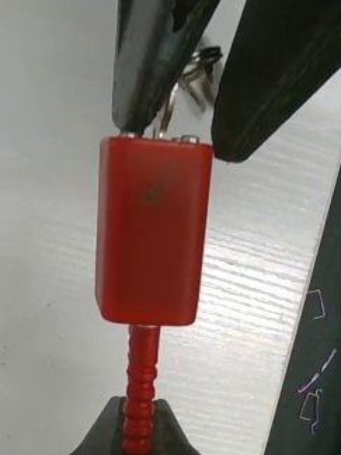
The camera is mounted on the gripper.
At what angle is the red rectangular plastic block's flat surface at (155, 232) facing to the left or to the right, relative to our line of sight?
6° to the right
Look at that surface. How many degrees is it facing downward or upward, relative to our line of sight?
7° downward
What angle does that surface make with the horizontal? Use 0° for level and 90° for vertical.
14°
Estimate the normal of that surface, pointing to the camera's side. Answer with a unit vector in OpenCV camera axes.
(0.13, 0.11, -0.98)
